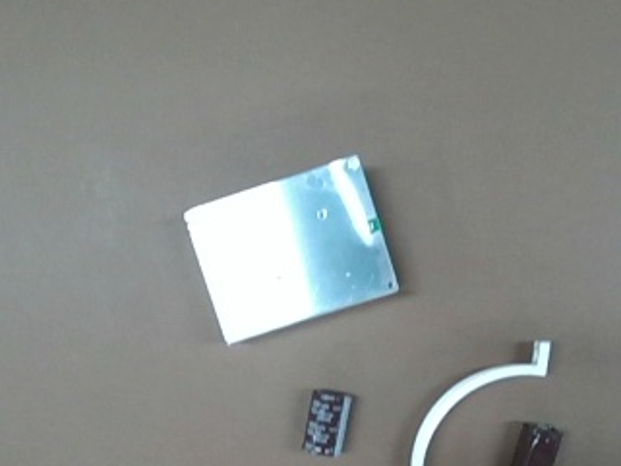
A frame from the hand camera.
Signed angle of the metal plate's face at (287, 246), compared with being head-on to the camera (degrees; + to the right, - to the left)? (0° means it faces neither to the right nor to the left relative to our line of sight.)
-6
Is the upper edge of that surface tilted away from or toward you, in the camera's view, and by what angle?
Away from me by 2 deg
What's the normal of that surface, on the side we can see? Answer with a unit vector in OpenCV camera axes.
x=-0.08, y=-0.05, z=-1.00
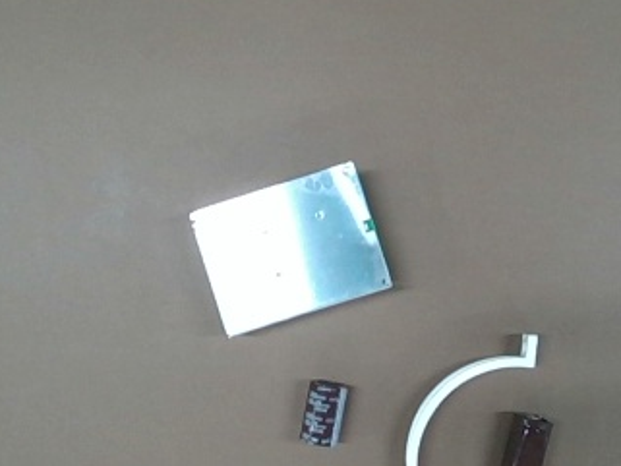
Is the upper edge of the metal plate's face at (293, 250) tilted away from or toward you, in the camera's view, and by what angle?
0 deg
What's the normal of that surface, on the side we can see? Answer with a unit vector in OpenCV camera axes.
x=-0.07, y=-0.02, z=-1.00
